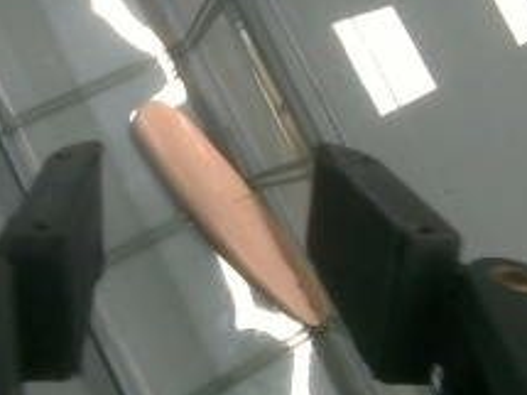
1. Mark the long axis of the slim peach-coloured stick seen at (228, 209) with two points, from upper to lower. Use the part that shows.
(143, 106) and (320, 321)
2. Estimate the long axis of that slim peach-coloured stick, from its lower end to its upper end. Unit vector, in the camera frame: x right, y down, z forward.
[-0.63, -0.77, -0.12]
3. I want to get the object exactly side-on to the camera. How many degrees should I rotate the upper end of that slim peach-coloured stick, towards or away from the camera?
turn it 6 degrees away from the camera
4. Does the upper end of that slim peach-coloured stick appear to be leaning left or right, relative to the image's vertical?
left
